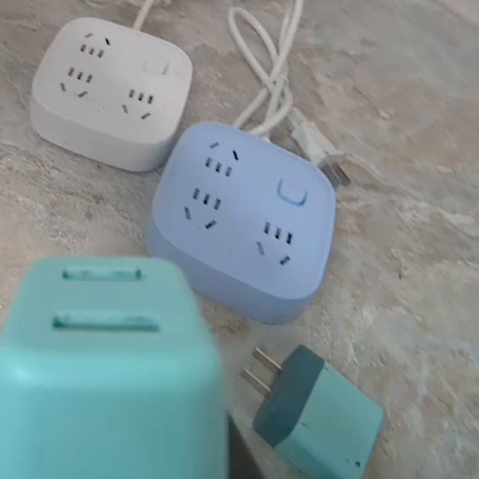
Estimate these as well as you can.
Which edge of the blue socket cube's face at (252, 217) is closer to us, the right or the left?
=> the left edge
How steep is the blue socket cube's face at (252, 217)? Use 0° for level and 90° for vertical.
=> 0 degrees
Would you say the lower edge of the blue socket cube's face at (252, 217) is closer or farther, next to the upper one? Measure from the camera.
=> closer
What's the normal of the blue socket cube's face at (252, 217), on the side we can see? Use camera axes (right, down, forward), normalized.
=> x=0.31, y=-0.53, z=-0.79
